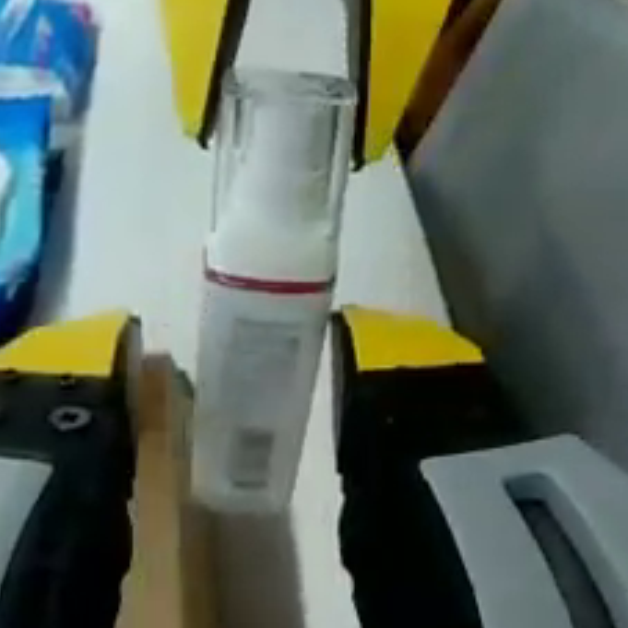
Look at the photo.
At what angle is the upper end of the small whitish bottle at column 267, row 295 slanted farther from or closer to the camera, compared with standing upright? 32 degrees farther
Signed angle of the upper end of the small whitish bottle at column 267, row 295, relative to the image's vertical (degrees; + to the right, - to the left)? 7
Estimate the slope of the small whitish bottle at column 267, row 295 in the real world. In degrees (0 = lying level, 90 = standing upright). 55 degrees
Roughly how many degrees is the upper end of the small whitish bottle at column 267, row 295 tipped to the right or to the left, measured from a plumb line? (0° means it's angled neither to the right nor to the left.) 16 degrees right
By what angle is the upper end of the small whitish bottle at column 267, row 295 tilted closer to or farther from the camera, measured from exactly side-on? 32 degrees closer
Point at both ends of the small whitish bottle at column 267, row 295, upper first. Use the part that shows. column 291, row 73 and column 237, row 512
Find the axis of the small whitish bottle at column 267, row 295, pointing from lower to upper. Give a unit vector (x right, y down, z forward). (0.12, -0.87, -0.48)
